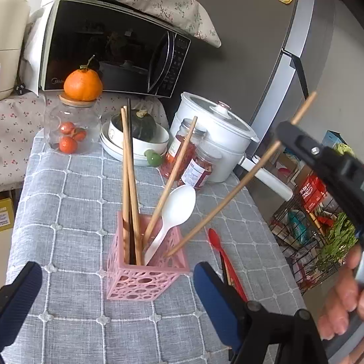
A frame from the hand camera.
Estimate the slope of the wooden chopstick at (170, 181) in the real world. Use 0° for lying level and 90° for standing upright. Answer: 60°
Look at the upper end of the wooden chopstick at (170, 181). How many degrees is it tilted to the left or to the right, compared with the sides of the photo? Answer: 23° right
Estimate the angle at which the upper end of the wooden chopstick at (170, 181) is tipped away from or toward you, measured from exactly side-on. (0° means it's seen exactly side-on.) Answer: 3° toward
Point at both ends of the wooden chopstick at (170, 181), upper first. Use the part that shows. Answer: (196, 116) and (142, 245)
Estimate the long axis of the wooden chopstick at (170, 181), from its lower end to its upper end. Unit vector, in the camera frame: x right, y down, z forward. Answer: [0.40, -0.92, -0.03]
